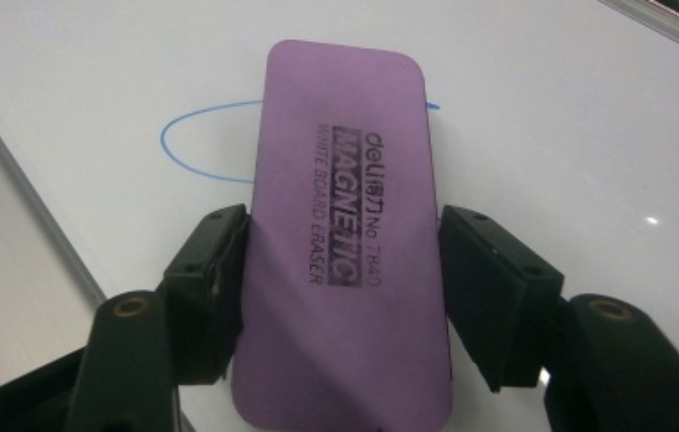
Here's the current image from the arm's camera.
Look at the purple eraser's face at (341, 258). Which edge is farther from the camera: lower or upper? the upper edge
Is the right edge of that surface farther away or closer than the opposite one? farther away
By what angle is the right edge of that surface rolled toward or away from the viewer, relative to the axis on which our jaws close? 2° away from the viewer
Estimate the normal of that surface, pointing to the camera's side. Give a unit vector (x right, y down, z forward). (0.13, -0.34, -0.93)
